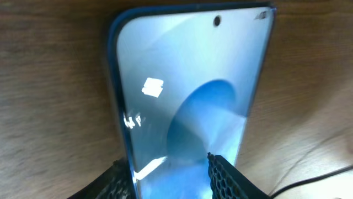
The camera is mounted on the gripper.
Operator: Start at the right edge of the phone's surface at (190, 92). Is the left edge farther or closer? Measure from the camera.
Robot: Closer.
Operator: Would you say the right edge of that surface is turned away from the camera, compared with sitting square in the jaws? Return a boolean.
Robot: True
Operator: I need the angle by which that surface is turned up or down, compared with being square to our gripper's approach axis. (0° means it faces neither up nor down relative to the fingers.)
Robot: 3 degrees down.
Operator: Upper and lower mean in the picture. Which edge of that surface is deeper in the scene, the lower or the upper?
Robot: The lower edge.
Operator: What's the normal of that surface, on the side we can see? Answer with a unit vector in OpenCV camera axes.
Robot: (0.44, 0.44, -0.78)
